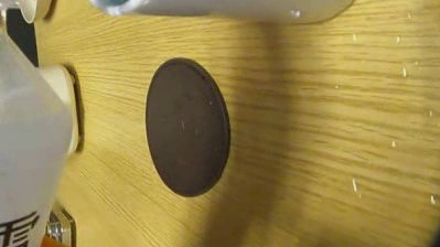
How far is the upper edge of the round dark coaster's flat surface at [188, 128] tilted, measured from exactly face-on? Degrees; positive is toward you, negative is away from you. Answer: 9
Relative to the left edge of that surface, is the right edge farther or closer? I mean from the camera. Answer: closer
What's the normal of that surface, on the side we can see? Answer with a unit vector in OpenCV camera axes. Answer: [-0.74, 0.09, -0.66]
